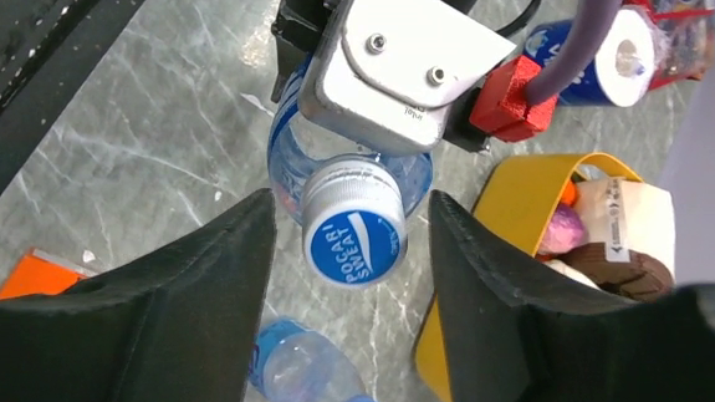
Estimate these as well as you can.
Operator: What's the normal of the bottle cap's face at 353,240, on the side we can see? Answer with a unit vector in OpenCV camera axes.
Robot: x=0.08, y=0.43, z=-0.90
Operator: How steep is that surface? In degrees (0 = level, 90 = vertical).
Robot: 27°
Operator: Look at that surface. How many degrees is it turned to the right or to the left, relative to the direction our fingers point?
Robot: right by 8°
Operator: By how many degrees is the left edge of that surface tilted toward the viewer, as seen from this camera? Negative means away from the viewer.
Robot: 5
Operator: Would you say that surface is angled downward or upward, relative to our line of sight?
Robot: down
